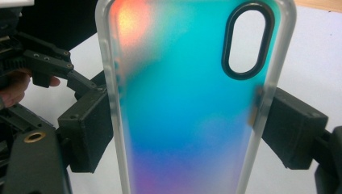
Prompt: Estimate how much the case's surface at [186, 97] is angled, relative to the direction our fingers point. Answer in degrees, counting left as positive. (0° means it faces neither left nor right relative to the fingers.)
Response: 4

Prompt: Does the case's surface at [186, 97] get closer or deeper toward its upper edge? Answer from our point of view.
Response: closer

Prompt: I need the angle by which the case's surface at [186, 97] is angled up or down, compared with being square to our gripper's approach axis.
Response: down by 7 degrees

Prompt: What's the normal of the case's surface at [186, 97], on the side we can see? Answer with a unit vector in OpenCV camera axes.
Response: (-0.07, 0.42, -0.91)

